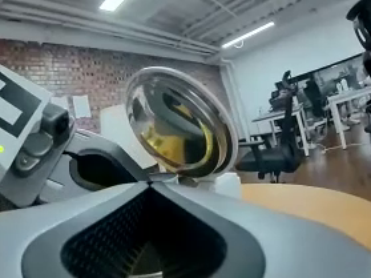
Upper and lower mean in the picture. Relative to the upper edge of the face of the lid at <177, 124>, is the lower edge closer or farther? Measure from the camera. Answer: Farther.
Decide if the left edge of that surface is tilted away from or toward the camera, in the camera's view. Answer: Away.
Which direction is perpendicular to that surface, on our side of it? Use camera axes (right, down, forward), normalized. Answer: (-0.54, 0.53, -0.65)
